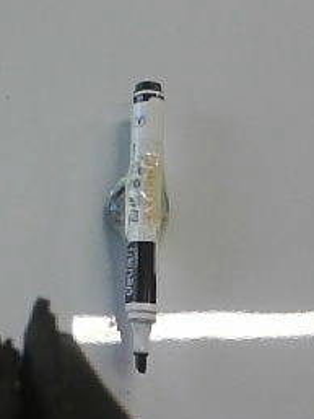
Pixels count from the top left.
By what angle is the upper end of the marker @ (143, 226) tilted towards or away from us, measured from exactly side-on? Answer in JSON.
{"direction": "away", "degrees": 15}

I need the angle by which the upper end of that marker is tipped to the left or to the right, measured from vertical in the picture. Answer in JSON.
{"direction": "right", "degrees": 2}

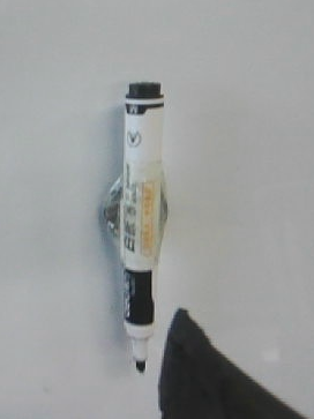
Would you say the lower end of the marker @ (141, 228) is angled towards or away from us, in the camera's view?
away

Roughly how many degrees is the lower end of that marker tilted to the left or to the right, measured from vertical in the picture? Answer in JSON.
{"direction": "left", "degrees": 2}

